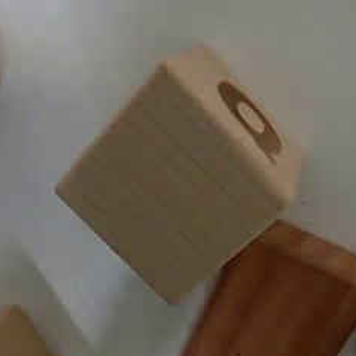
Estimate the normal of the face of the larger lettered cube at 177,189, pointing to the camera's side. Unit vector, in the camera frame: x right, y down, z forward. [-0.21, 0.23, -0.95]
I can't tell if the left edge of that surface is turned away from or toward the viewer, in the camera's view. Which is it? away from the viewer
